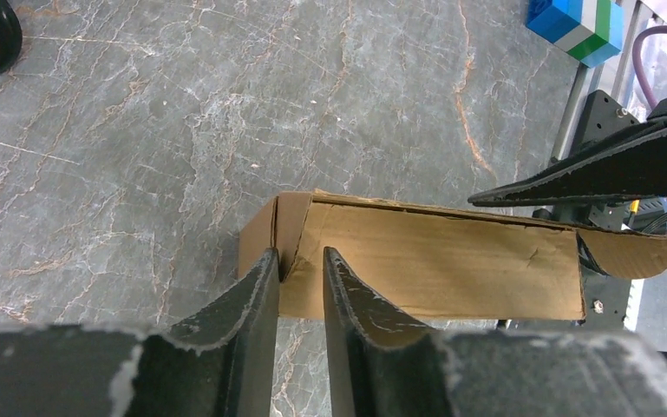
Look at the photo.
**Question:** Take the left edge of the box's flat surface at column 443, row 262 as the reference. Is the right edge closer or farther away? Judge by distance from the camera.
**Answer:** farther away

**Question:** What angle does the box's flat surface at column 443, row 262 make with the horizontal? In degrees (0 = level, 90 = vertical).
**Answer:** 8°

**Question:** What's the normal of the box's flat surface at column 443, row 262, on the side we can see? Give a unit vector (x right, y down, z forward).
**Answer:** x=0.38, y=-0.12, z=-0.92

